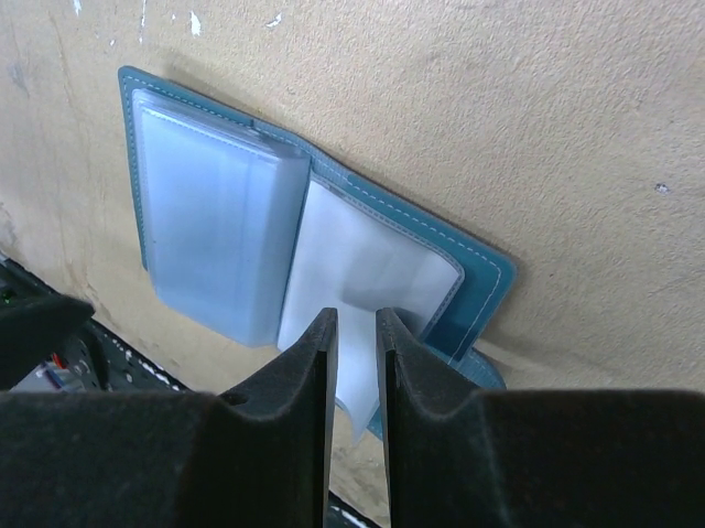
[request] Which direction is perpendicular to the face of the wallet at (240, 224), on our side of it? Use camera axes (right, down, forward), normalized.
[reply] x=-0.41, y=0.49, z=-0.77
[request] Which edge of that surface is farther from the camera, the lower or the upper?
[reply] lower
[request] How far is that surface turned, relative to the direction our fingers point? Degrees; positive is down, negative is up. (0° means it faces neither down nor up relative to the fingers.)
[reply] -18
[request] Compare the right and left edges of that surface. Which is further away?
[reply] left
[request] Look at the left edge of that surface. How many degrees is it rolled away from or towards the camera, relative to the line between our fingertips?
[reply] away by 23°
